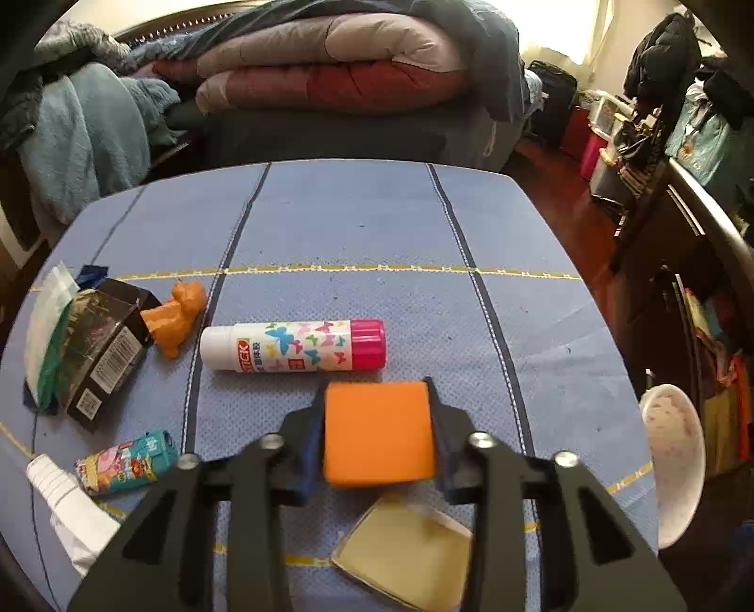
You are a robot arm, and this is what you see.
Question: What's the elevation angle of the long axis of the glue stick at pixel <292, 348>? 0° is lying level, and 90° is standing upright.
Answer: 1°.

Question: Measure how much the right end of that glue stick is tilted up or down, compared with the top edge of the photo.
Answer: 2° up.

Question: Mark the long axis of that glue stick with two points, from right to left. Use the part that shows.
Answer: <385, 343> and <200, 349>

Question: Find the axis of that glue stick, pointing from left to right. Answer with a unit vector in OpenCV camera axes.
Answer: [0.99, -0.04, 0.10]

